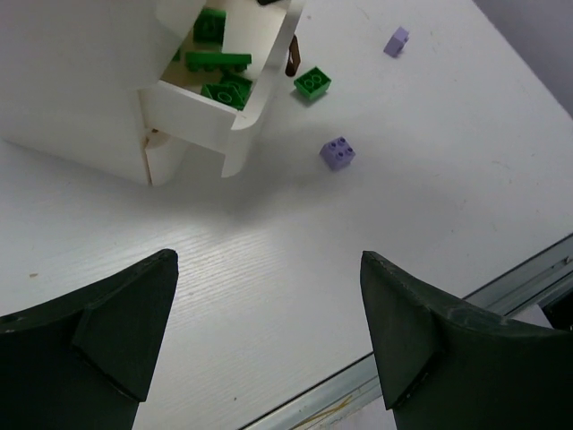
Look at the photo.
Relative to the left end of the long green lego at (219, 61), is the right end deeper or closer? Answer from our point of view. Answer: Deeper
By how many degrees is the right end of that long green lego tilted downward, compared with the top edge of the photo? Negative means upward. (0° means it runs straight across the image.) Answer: 3
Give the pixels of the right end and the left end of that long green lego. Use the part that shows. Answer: (252, 63) and (185, 60)
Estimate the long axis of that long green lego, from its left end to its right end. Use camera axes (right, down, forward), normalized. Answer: x=0.95, y=-0.07, z=0.31
